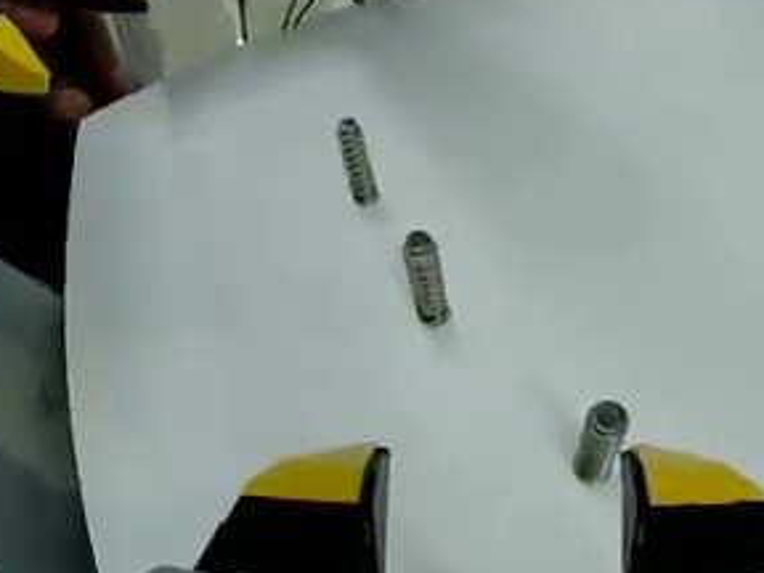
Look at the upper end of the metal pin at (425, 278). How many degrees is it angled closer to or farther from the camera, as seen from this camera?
Closer to the camera by 49 degrees.
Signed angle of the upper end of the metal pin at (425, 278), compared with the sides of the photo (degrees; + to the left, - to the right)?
13
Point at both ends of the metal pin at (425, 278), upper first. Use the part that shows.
(414, 231) and (436, 325)
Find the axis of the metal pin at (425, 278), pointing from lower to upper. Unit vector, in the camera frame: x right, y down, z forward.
x=-0.20, y=-0.63, z=-0.75
